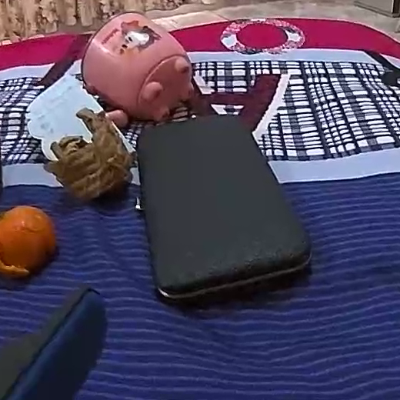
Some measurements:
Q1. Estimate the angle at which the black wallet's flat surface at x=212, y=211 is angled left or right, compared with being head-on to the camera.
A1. left by 11 degrees

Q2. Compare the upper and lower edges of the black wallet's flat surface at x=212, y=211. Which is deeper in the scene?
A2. upper

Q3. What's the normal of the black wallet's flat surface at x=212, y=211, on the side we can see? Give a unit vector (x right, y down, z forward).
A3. x=-0.14, y=-0.76, z=-0.63

